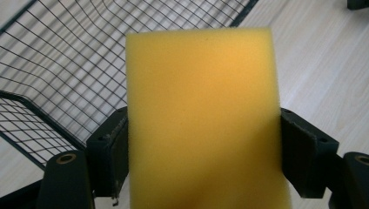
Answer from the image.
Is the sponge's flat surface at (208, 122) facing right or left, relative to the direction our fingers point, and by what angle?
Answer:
Right by 3°.
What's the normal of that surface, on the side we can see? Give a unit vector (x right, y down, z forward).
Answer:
x=0.04, y=-0.06, z=-1.00
